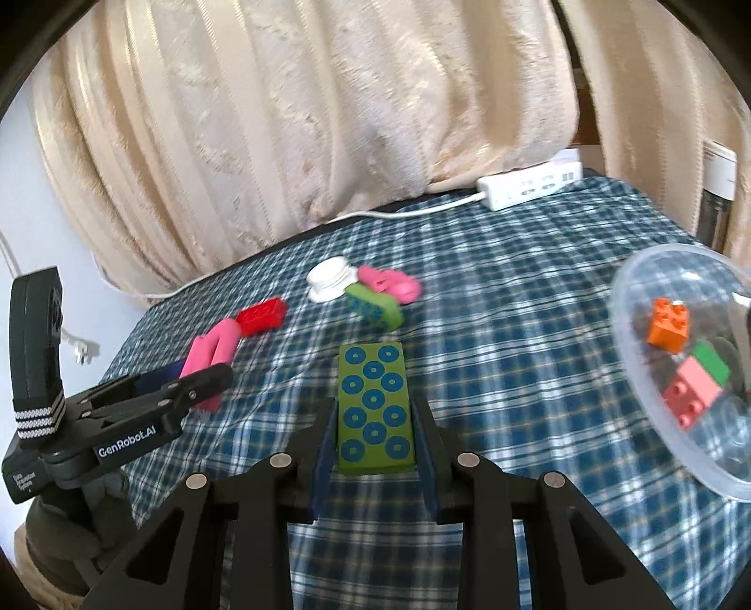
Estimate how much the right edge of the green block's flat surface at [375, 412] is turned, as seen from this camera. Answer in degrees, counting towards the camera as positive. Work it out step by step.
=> Normal (right, down, forward): [-0.05, -0.71, -0.70]
Result: 3
